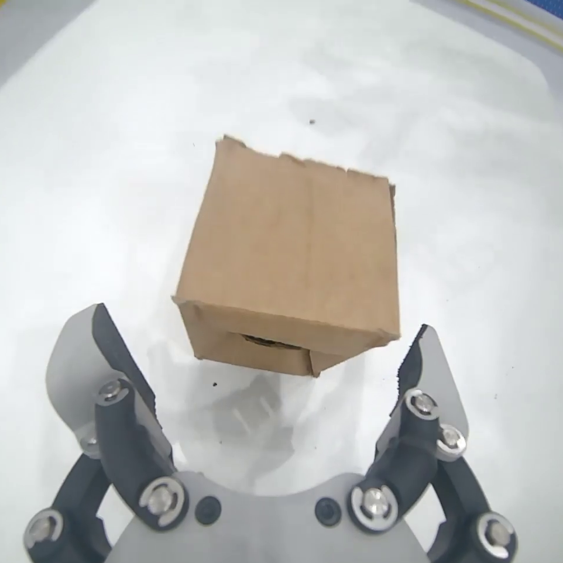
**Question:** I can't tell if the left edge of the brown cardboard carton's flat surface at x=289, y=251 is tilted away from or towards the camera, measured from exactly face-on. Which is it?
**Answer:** Towards the camera.

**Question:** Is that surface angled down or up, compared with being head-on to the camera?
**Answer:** Up.

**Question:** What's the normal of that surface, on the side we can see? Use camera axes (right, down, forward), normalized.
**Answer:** (0.17, -0.50, -0.85)

